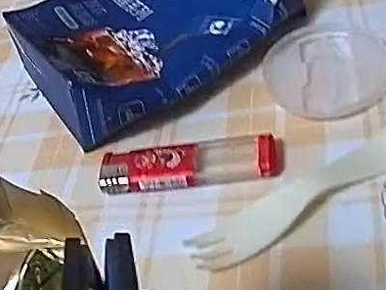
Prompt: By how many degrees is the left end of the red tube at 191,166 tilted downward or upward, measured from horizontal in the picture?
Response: down by 8 degrees

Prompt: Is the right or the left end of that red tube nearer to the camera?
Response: right

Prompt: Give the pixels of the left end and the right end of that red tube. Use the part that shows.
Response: 97,177 and 284,153

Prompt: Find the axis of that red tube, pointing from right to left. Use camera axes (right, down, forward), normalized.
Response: x=-0.98, y=0.13, z=0.16

